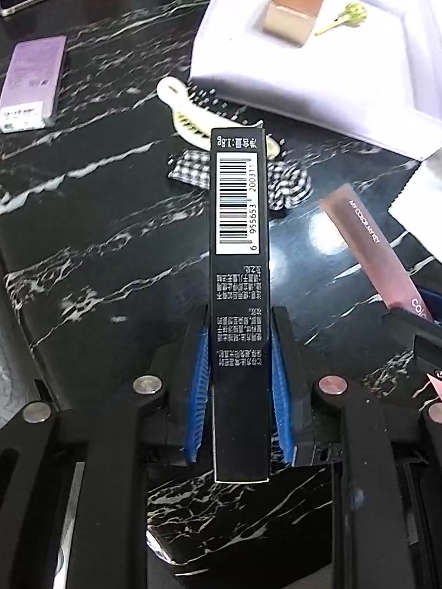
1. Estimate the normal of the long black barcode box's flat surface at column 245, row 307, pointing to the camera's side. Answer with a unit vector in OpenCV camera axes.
(-0.02, 0.03, -1.00)
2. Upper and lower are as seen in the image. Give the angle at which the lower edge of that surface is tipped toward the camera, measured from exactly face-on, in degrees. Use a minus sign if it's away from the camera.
-4
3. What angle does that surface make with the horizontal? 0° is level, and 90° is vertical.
11°
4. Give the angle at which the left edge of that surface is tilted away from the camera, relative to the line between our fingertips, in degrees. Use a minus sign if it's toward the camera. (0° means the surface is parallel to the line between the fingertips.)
0
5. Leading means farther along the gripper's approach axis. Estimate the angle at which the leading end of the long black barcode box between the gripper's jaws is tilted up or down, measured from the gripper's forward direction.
65° up
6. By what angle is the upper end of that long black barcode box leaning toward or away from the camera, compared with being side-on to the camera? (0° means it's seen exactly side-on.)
5° toward
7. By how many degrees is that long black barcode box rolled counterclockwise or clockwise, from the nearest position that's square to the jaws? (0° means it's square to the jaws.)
1° counterclockwise
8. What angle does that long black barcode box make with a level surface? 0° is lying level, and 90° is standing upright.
8°
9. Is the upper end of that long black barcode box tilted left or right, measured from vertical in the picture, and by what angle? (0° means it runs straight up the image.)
1° left
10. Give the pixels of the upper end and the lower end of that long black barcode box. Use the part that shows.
column 238, row 127 and column 243, row 482
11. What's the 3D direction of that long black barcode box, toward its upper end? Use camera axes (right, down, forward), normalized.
(-0.01, -1.00, -0.03)
